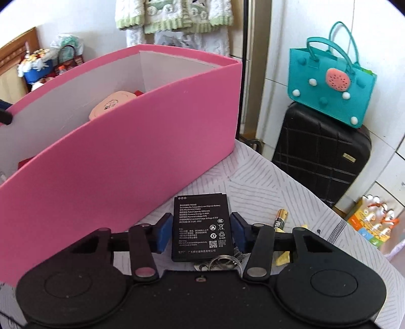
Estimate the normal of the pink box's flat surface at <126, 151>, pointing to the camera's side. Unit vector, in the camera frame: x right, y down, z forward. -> (0.69, 0.52, -0.50)
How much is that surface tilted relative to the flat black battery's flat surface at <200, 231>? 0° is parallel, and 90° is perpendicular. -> 87°
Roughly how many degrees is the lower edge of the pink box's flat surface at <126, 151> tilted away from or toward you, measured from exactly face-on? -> 32° away from me
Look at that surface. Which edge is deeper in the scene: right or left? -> The right edge
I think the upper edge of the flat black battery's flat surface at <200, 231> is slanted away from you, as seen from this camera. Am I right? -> Yep
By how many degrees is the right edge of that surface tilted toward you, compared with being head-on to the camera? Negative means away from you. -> 6
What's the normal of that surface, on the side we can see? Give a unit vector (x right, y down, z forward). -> (-0.08, -0.69, -0.72)
